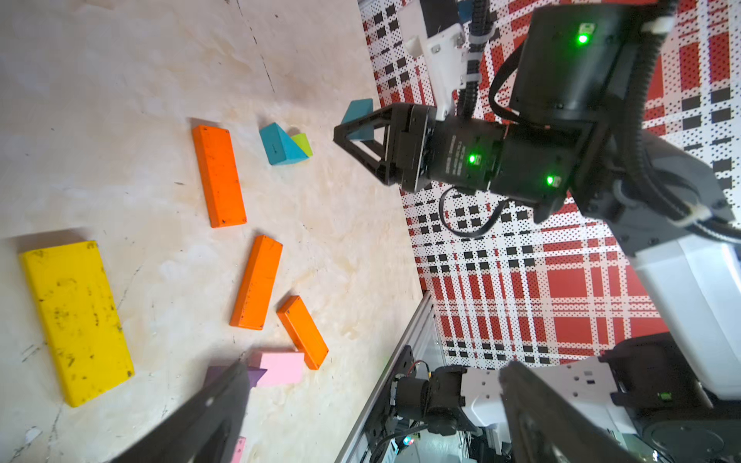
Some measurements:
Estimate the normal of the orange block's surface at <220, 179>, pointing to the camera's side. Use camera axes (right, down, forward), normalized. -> (0.84, -0.11, -0.54)
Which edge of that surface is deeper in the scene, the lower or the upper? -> Upper
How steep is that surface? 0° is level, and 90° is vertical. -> 3 degrees
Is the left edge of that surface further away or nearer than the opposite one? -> Nearer
